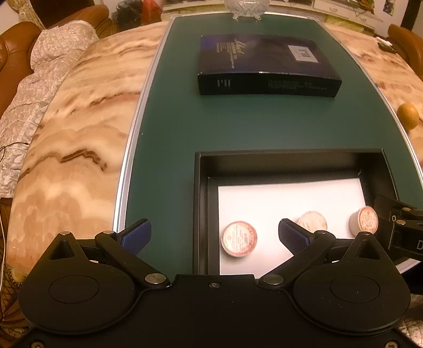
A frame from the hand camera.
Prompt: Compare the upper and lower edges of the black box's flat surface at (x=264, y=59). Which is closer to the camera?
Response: The lower edge

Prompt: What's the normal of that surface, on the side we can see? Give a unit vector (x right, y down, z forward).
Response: [-0.07, -0.42, -0.90]

